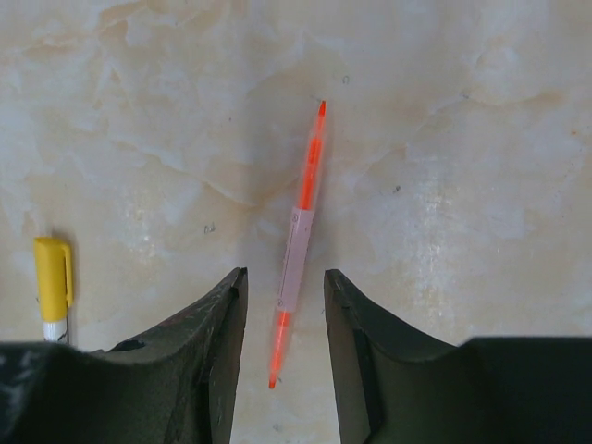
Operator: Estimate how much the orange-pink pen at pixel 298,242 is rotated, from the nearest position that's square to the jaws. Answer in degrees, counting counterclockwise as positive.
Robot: -12
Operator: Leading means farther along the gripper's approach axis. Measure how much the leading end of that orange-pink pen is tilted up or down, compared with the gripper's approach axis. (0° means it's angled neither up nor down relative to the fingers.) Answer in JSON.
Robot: {"direction": "up", "degrees": 54}
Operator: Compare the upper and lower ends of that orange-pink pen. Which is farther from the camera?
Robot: lower
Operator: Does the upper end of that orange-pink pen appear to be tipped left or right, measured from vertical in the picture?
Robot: right
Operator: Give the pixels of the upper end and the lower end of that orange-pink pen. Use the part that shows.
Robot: 324,101 and 270,388
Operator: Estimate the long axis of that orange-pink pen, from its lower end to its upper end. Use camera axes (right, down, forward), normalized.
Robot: [0.18, -0.96, -0.22]
